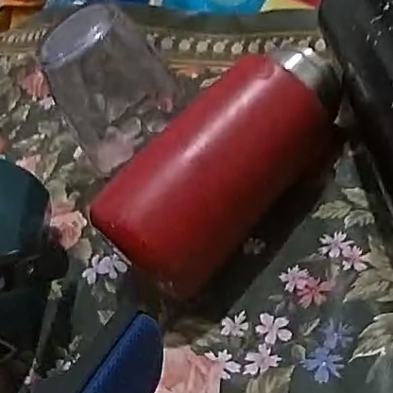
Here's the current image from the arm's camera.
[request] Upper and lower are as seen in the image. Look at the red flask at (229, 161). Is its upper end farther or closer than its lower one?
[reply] farther
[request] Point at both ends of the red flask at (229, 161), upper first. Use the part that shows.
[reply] (327, 59) and (134, 266)
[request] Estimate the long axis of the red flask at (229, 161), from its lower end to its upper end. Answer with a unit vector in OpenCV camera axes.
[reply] x=0.67, y=-0.72, z=0.18
